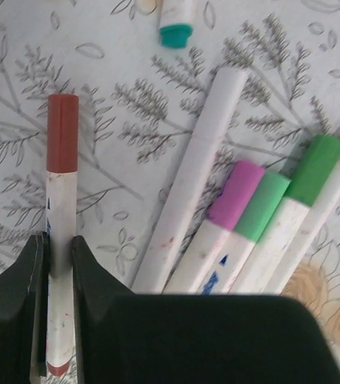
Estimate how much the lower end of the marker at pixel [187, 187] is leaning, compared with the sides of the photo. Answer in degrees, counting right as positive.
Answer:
-21
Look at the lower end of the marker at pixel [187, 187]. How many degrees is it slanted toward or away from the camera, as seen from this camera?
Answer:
0°
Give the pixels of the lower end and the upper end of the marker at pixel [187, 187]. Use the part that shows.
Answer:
[145, 296] and [233, 68]
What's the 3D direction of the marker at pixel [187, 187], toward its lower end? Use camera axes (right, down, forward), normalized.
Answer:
(-0.34, 0.94, 0.03)
